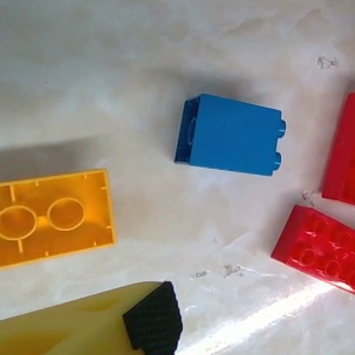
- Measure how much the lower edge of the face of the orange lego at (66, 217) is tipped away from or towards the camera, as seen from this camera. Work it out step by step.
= Normal (right, down, forward): x=0.18, y=0.05, z=-0.98
Result: 7 degrees away
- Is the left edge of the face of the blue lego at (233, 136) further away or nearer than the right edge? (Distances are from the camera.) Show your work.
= Normal (right, down, forward): x=0.20, y=0.06, z=-0.98
Result: Nearer
